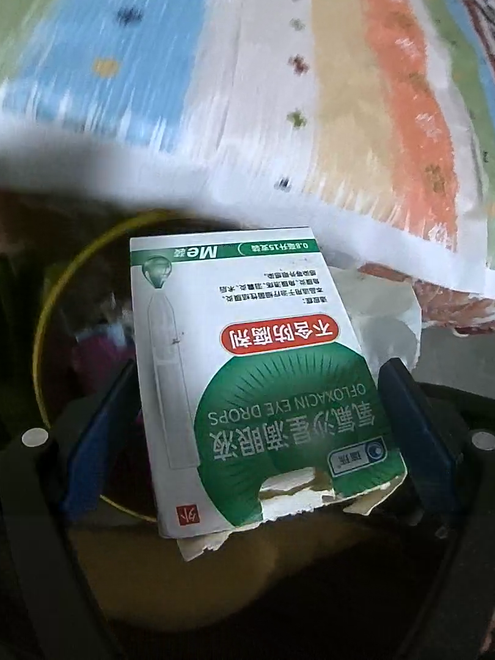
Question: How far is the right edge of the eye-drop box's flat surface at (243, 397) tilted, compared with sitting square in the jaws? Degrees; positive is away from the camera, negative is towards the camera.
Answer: 8

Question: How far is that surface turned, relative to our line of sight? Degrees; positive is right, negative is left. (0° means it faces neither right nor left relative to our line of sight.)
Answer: 7

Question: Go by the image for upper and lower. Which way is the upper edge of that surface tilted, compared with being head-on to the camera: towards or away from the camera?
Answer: Away from the camera

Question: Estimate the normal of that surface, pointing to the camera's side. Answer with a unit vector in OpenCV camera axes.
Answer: (0.12, -0.40, -0.91)

